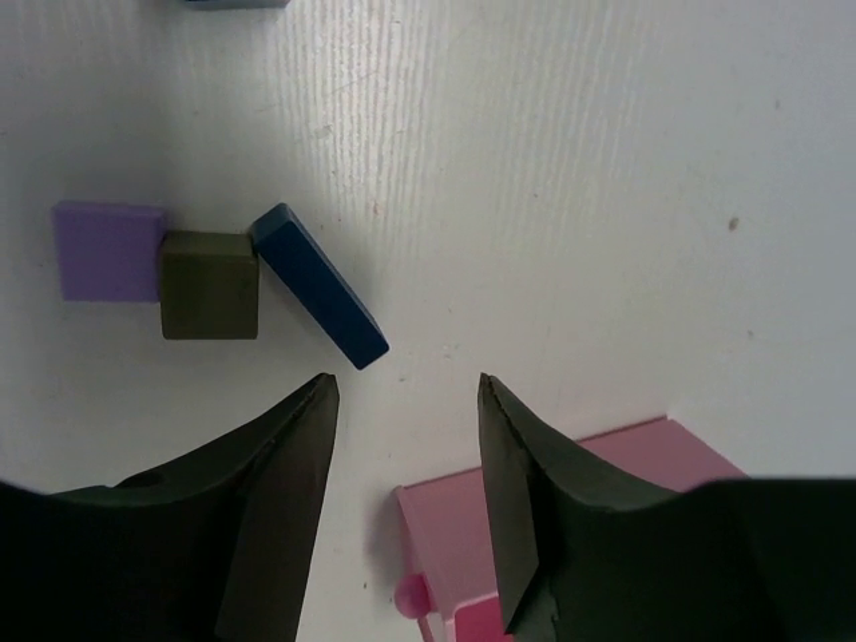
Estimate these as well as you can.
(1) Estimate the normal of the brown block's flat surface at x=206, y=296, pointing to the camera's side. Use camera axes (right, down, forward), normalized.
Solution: [0.32, 0.35, -0.88]
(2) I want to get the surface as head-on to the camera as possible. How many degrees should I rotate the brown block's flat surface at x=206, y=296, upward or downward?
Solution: Turn it 18 deg up
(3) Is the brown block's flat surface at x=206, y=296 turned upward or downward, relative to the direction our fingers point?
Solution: Up
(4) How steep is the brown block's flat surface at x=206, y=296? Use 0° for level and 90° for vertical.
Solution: 3 deg
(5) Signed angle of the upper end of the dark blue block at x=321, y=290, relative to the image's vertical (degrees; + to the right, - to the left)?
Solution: -38
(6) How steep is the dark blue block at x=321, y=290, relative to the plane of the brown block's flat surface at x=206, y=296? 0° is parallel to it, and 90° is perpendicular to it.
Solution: 1 deg
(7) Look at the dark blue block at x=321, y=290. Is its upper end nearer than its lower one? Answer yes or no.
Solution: Yes
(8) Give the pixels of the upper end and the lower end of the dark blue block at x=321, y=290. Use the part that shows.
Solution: x=263, y=215 and x=376, y=360
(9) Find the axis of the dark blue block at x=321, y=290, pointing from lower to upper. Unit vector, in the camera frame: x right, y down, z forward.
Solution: [-0.49, -0.73, -0.49]
